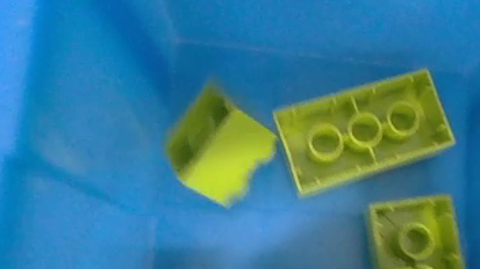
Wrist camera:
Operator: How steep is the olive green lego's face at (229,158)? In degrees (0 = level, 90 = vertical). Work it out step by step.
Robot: Normal (right, down, forward): x=0.35, y=0.20, z=-0.91
Up: x=-0.10, y=-0.25, z=-0.96
Result: 38 degrees
